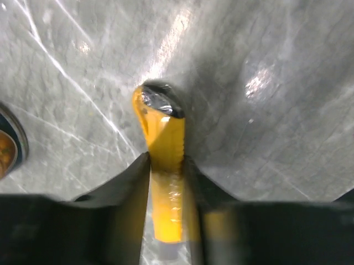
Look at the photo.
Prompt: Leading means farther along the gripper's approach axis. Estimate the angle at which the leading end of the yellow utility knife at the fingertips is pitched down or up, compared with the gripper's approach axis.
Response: up by 66°

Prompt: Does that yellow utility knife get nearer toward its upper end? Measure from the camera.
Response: yes

